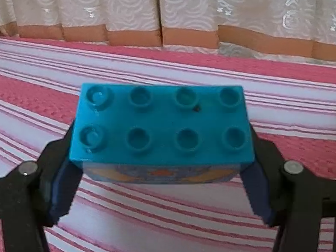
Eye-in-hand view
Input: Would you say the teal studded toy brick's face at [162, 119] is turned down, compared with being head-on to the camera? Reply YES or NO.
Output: NO
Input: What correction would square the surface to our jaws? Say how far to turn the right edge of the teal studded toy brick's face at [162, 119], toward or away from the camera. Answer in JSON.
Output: {"turn": "toward", "degrees": 2}
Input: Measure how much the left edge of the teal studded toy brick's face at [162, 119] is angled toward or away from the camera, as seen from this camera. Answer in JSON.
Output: {"direction": "toward", "degrees": 3}
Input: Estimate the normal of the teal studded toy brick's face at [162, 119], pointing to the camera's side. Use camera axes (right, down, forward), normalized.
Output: x=0.07, y=-0.29, z=-0.95
